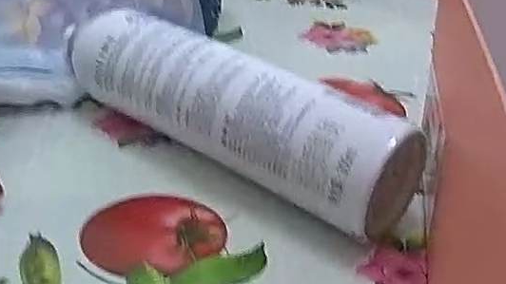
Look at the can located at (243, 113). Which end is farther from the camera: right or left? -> left
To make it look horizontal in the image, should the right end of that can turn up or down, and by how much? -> turn it up by 28 degrees
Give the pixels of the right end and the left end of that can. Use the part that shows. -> (409, 207) and (73, 30)
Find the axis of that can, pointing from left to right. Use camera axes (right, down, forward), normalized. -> (0.74, 0.41, -0.52)
